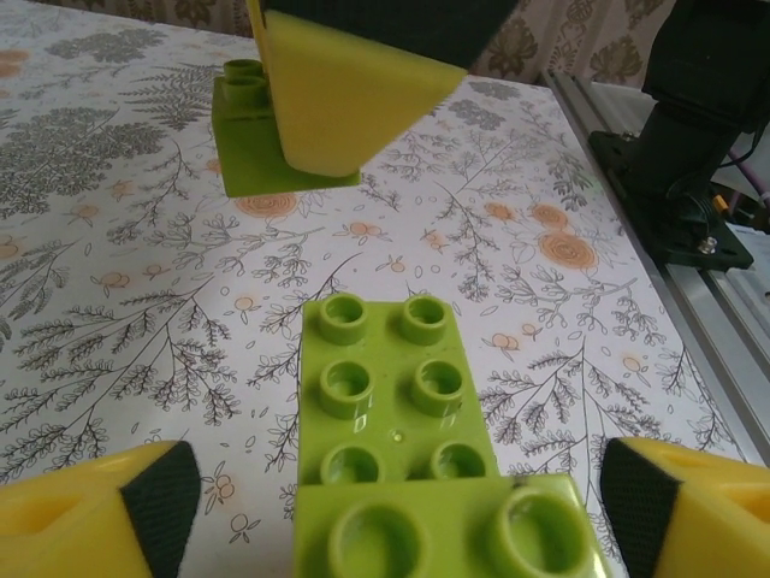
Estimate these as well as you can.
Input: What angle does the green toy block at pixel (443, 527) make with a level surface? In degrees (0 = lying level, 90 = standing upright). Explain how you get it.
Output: Ends: right (602, 526); left (294, 526)
Axis, left to right (right, down, forward): [1.00, 0.04, 0.05]
Up: [0.13, -0.74, -0.66]
Result: 4 degrees
